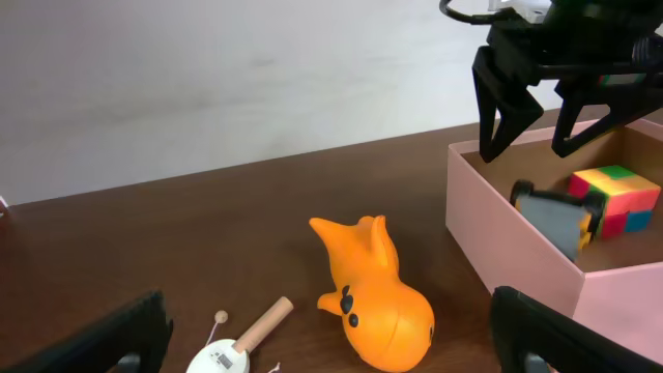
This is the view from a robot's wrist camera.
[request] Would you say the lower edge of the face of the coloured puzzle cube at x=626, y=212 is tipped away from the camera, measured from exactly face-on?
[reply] Yes
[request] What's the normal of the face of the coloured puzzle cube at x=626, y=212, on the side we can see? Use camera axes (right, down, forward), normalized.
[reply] x=0.01, y=0.51, z=-0.86
